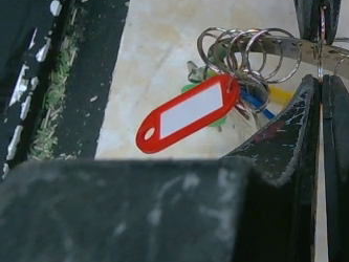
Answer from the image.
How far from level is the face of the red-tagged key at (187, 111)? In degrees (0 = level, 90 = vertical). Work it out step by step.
Normal (right, down, forward): [-0.57, -0.41, -0.71]
Up: [-0.09, -0.26, -0.96]
Result: 32°.
